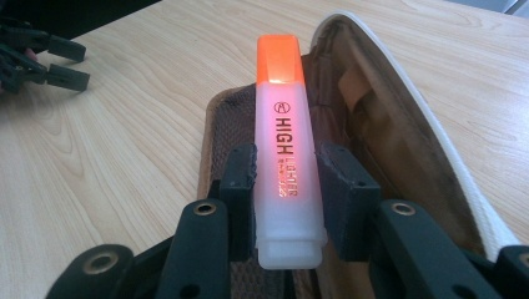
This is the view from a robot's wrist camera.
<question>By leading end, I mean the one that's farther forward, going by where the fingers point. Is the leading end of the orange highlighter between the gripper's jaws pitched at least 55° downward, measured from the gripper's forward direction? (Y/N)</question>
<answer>N</answer>
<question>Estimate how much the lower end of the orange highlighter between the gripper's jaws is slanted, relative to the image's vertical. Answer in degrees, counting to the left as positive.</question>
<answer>-4</answer>
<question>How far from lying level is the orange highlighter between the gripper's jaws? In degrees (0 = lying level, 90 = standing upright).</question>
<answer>10°.</answer>
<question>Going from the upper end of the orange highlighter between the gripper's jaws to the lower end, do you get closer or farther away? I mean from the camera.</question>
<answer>Closer.</answer>
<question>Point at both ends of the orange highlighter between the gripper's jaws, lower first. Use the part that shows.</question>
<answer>294,268 and 278,34</answer>
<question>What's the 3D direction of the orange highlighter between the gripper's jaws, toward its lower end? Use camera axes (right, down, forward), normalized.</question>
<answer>x=0.02, y=0.87, z=-0.50</answer>
